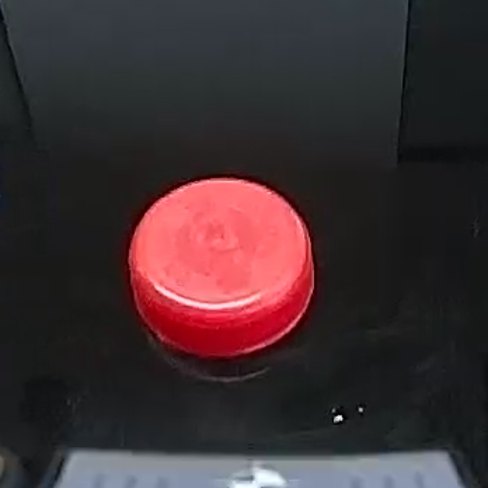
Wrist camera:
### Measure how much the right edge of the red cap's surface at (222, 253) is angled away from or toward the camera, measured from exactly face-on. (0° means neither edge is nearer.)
toward by 4°

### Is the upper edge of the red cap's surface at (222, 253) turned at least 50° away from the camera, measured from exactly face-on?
no

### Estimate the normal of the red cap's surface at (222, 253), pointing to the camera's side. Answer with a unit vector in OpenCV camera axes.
x=-0.04, y=-0.53, z=-0.85

